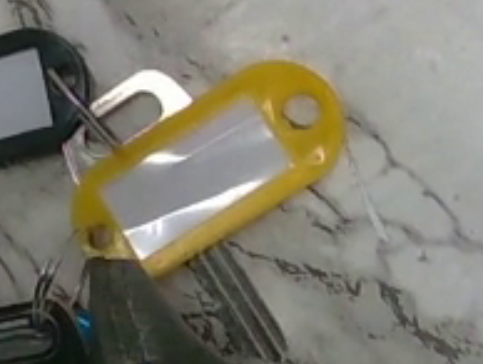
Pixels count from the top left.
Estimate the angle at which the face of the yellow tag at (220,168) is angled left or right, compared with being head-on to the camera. 3° left.
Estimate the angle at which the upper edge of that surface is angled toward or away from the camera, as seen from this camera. 6° away from the camera.
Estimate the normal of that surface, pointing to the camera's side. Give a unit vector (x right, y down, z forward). x=-0.03, y=-0.10, z=-0.99
